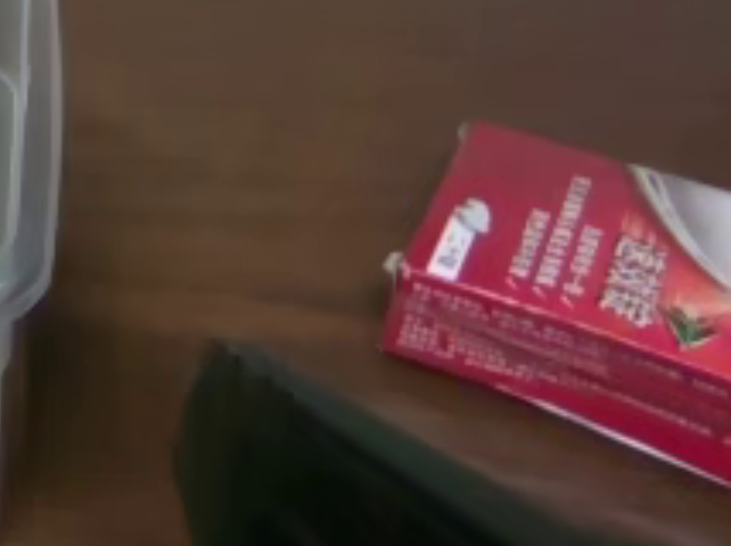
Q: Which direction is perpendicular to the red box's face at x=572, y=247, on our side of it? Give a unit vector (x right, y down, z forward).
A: (0.17, -0.73, -0.66)
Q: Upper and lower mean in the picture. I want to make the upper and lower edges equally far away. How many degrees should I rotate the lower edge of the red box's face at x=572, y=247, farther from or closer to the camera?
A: turn it farther from the camera by 51 degrees
